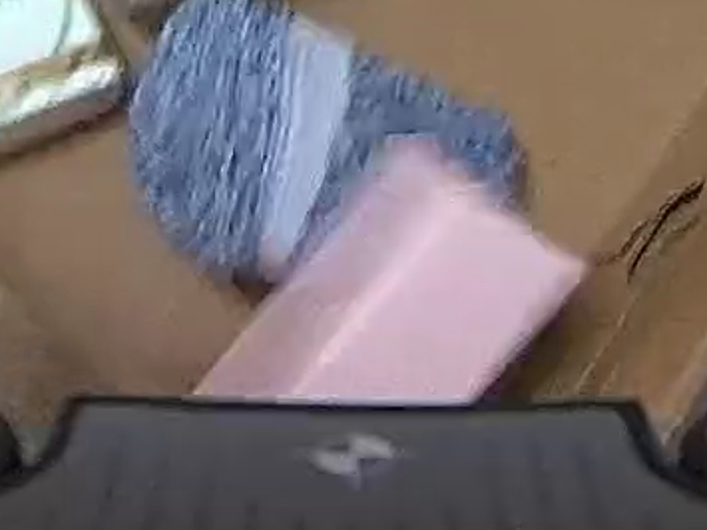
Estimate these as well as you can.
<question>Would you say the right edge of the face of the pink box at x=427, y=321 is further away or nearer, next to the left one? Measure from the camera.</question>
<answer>further away</answer>
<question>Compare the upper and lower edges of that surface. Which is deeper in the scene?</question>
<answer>the lower edge</answer>
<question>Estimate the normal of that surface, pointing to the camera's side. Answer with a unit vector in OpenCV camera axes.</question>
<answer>[0.26, 0.26, -0.93]</answer>
